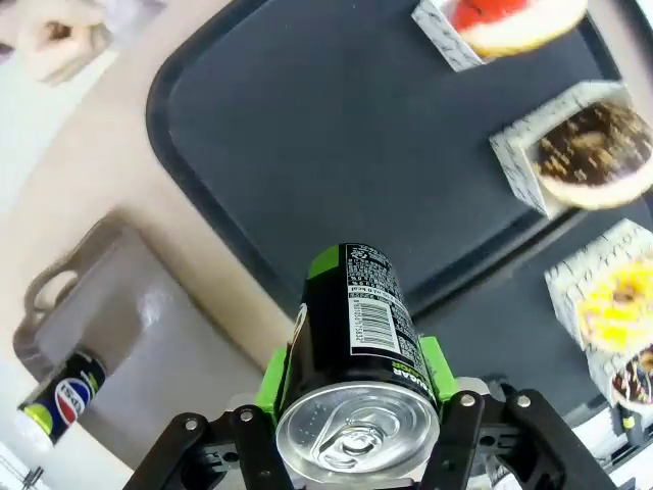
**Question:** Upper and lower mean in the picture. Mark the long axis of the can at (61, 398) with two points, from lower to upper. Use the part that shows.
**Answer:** (28, 438) and (97, 358)

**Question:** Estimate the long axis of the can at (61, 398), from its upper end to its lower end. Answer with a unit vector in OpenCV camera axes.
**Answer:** x=-0.09, y=0.34, z=-0.93

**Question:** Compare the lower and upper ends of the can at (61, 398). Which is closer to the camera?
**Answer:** lower

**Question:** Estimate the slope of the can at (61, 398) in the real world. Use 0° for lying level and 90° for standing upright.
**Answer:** 87°

